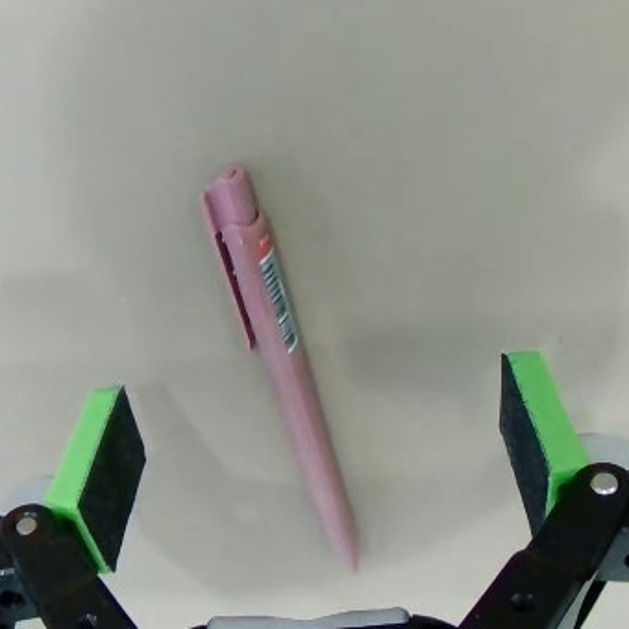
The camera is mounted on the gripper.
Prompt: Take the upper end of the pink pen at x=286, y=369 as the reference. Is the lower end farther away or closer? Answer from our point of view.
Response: Farther away

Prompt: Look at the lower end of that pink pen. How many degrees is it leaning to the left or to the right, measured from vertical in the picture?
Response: Right by 19 degrees

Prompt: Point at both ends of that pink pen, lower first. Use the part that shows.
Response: x=358, y=565 and x=219, y=170

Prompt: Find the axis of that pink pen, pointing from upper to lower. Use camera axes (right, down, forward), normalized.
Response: x=0.23, y=0.78, z=0.58

